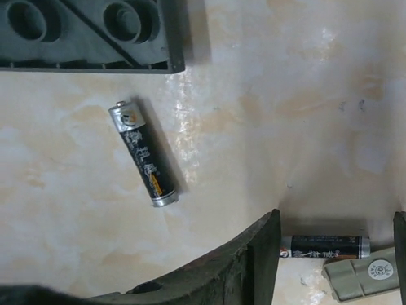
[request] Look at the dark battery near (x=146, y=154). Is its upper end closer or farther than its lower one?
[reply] Closer.
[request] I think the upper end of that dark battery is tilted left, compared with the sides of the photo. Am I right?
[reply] Yes.
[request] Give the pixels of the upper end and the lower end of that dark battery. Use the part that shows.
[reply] (x=121, y=101) and (x=169, y=204)
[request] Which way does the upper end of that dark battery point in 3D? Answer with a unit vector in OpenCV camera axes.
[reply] x=-0.34, y=-0.91, z=-0.23
